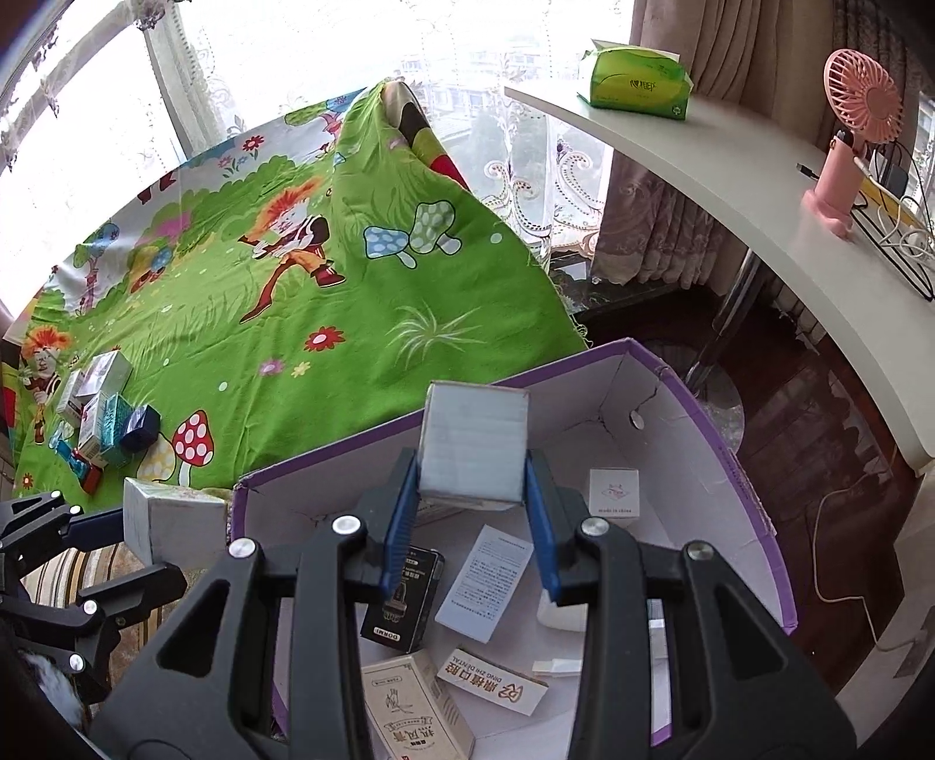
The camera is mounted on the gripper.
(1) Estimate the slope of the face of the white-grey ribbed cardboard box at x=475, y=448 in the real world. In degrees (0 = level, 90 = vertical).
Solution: 11 degrees
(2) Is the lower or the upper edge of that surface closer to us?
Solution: the lower edge
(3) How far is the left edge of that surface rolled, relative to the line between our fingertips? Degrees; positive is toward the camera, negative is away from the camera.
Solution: 0
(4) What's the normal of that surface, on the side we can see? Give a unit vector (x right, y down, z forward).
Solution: x=-0.01, y=-0.41, z=-0.91
